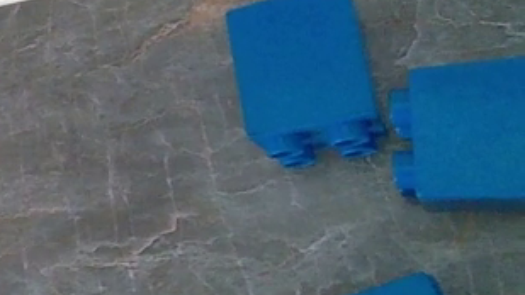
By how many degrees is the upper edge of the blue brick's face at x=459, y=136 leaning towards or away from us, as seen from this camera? 11° away.
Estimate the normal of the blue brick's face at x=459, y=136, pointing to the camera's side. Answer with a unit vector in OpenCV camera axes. (-0.24, -0.18, -0.95)
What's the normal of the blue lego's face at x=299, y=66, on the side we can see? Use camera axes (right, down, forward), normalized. (-0.24, -0.18, -0.95)
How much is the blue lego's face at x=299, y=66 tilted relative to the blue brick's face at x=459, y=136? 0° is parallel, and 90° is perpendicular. 0°.
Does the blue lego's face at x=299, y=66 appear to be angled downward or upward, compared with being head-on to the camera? Up.
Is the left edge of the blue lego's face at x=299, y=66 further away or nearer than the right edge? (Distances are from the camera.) Further away.
